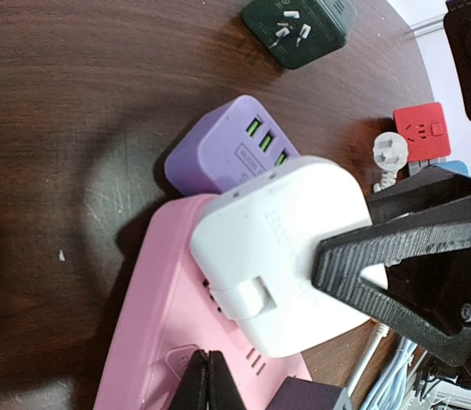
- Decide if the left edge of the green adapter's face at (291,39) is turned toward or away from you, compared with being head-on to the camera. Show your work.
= Normal (right, down, forward): (-0.44, 0.79, -0.43)
Result: away from me
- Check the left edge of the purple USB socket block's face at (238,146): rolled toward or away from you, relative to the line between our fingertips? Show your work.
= Normal (right, down, forward): (0.61, -0.07, -0.79)
Line between the fingertips: (1.00, 0.01, 0.10)
Result: toward me
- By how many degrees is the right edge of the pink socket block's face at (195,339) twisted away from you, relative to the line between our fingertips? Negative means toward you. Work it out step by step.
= Normal (right, down, forward): (0.72, -0.10, -0.68)
Line between the fingertips: (1.00, 0.01, 0.10)
Result: 41
